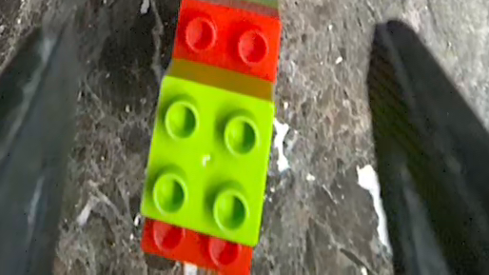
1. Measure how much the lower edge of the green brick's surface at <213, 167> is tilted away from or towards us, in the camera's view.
17° away
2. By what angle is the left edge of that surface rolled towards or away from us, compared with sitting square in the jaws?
7° away
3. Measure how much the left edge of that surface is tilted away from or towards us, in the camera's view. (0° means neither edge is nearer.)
7° away
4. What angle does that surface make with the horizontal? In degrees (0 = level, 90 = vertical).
3°
